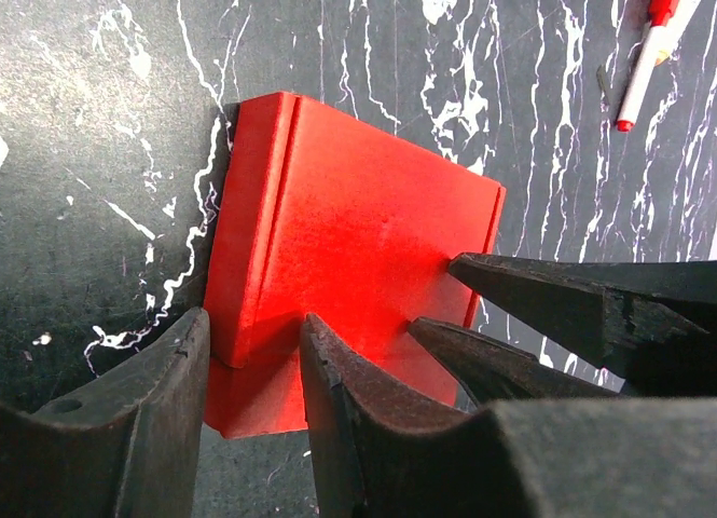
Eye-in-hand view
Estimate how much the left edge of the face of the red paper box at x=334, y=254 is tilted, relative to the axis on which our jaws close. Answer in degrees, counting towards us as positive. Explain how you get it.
Normal (right, down, forward): (0.72, 0.18, -0.67)
Line between the fingertips: (0.98, 0.00, 0.21)
Result: 35
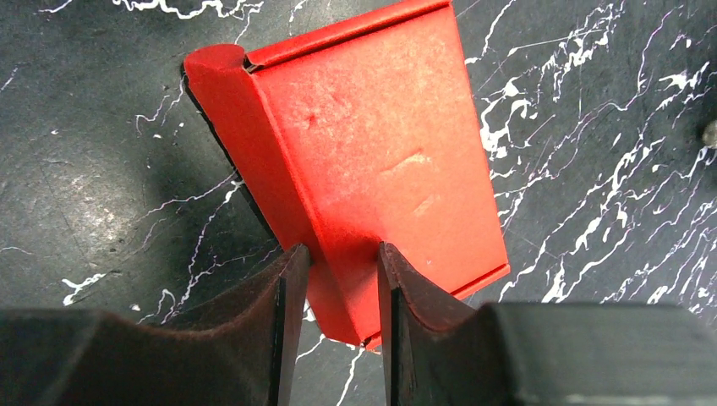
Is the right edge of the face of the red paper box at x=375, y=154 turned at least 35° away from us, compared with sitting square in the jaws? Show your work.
Normal (right, down, forward): (0.38, 0.21, -0.90)
Line between the fingertips: (1.00, -0.01, 0.01)
Result: No.
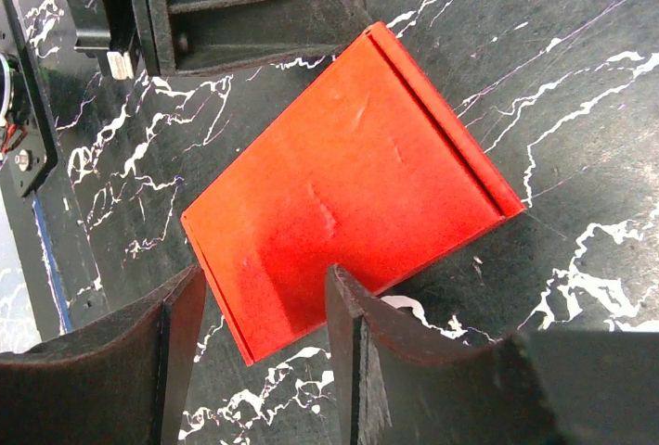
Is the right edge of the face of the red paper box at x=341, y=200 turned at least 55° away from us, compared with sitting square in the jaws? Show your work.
Normal (right, down, forward): (-0.44, 0.06, -0.90)
Line between the fingertips: (0.99, -0.01, 0.13)
Result: No.
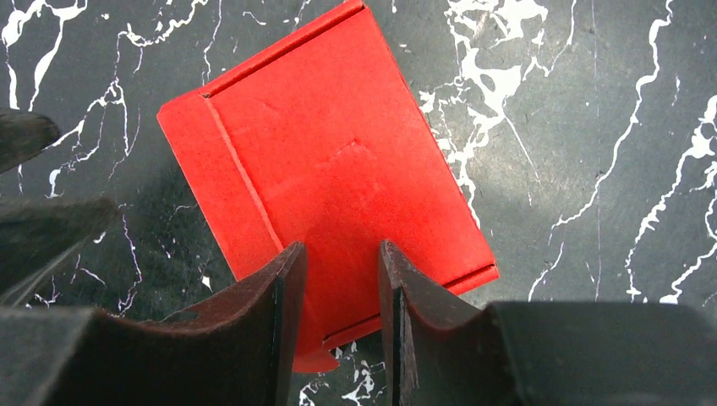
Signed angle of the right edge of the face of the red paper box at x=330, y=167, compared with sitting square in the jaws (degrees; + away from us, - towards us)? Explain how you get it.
Normal (right, down, forward): (-0.10, 0.03, -0.99)
Line between the fingertips: (1.00, -0.01, 0.01)
Result: -7
